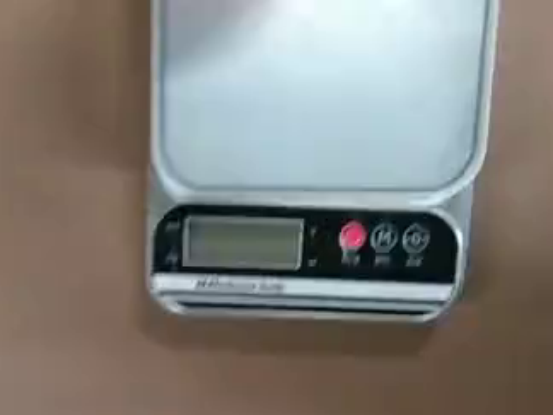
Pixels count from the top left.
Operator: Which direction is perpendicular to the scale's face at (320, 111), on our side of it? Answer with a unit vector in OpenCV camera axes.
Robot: (0.09, -0.12, -0.99)
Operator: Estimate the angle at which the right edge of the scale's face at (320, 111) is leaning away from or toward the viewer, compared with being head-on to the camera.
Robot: Away by 8°
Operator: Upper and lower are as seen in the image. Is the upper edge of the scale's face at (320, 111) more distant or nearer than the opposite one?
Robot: More distant
